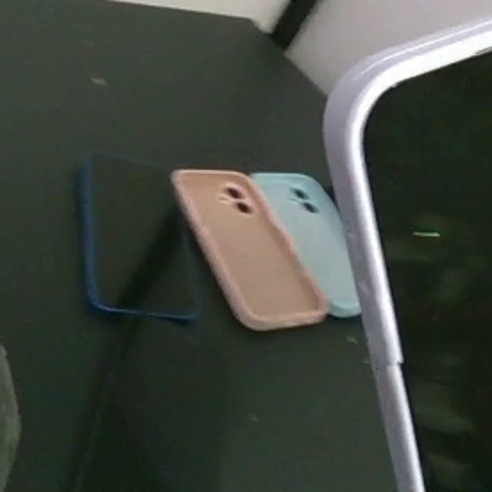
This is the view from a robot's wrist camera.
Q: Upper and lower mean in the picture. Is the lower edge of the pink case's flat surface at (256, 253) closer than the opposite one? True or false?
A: true
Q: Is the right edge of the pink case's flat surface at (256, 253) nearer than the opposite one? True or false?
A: false
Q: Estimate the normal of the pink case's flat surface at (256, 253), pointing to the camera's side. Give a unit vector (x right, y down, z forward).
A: x=0.44, y=-0.67, z=-0.59
